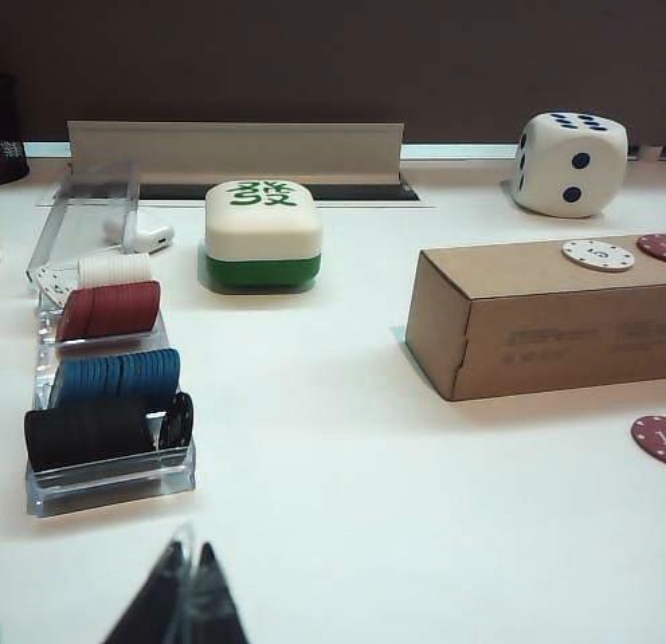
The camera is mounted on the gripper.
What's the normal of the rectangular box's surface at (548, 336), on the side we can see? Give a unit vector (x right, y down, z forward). (0.29, 0.48, -0.82)
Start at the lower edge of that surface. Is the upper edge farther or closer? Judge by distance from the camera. Closer.
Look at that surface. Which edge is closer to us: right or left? Left.
